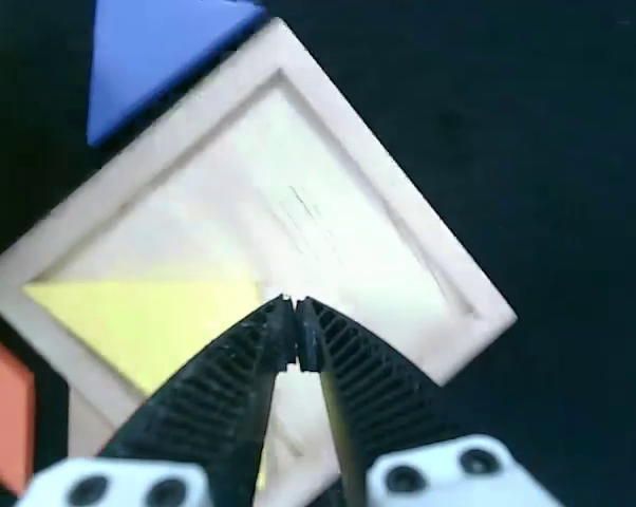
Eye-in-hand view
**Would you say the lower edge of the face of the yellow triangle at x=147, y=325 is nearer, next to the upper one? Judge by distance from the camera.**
nope

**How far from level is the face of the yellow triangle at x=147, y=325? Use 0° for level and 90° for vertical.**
1 degree

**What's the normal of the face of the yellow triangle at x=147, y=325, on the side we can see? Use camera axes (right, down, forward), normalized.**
x=0.14, y=0.09, z=-0.99

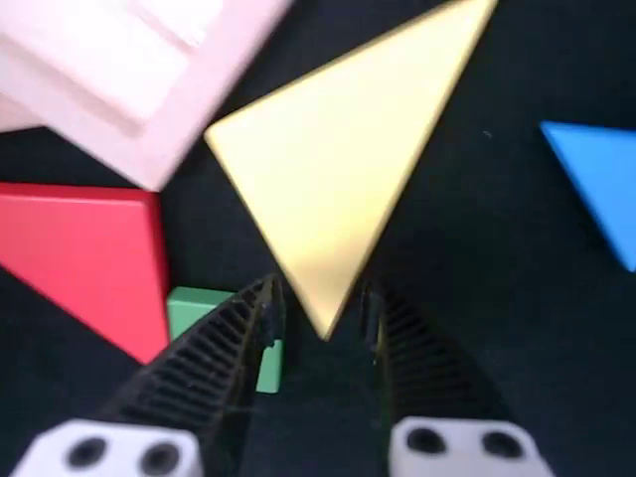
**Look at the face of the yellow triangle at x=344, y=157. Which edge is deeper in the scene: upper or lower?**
the lower edge

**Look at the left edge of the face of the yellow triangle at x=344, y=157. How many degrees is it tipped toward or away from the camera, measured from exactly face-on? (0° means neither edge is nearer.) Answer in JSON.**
{"direction": "away", "degrees": 1}

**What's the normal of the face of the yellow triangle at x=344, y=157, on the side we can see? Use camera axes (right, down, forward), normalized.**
x=-0.06, y=0.48, z=-0.88

